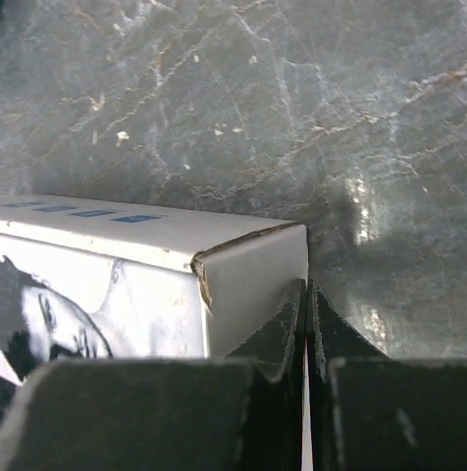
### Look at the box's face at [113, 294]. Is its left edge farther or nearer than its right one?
Farther.

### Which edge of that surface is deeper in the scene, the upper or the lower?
Lower.

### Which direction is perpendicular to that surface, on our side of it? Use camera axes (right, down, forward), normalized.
[-0.62, 0.21, -0.75]

